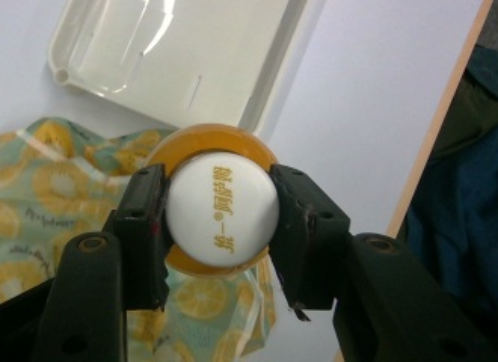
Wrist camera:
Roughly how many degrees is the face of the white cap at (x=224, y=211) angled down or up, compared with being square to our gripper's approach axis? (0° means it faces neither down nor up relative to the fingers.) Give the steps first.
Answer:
Normal (right, down, forward): [0.14, -0.02, -0.99]
Fingers: [-0.18, -0.30, 0.94]
Result: 19° up.
